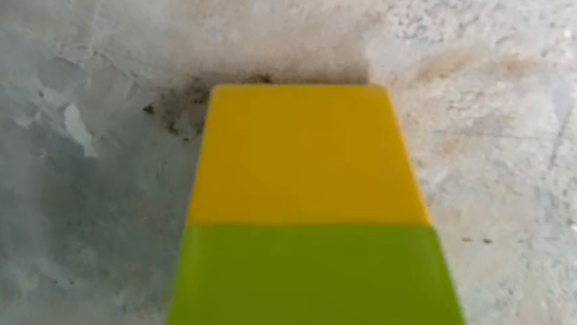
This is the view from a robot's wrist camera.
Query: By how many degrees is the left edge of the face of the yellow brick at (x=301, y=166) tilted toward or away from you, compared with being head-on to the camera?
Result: toward me by 1 degree
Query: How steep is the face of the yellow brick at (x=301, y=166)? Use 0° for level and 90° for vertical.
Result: 89 degrees
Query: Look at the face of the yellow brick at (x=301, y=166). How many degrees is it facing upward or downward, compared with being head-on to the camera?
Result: upward by 58 degrees
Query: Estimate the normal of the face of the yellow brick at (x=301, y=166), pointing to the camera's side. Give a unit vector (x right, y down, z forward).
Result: x=0.00, y=-0.85, z=-0.53
